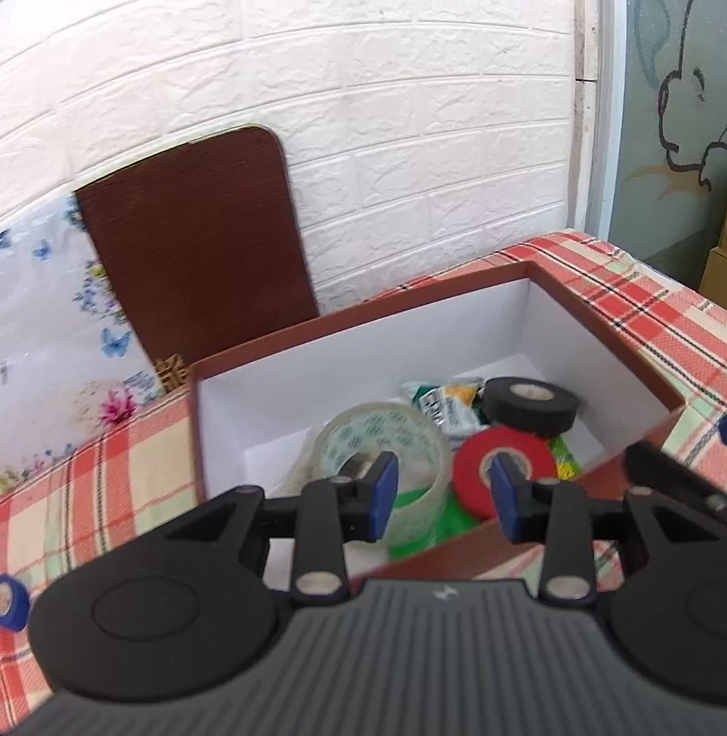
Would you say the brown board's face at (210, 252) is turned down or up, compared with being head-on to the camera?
Down.

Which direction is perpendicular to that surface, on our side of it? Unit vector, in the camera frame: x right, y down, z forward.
[0.47, 0.48, -0.75]

